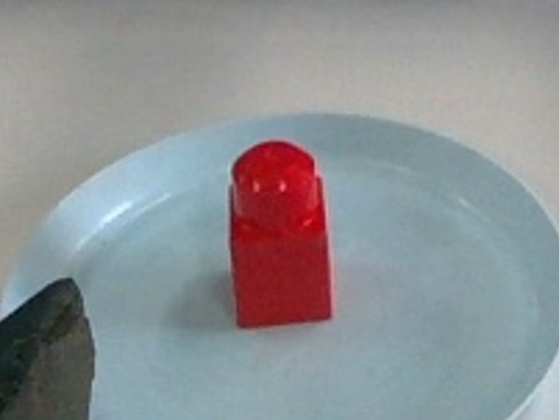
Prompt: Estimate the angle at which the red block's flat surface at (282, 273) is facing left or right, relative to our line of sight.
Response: 4 degrees right

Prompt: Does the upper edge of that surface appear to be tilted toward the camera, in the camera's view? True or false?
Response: true

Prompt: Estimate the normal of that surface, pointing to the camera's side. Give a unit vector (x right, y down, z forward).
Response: x=0.05, y=0.59, z=-0.81

